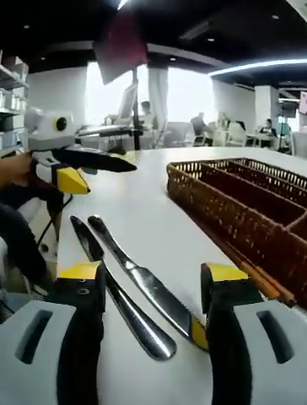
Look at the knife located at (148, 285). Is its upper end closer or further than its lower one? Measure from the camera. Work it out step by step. Ends: upper (91, 216); lower (212, 345)
Axis, lower to upper (right, down, forward): (-0.59, -0.35, 0.73)
Result: further
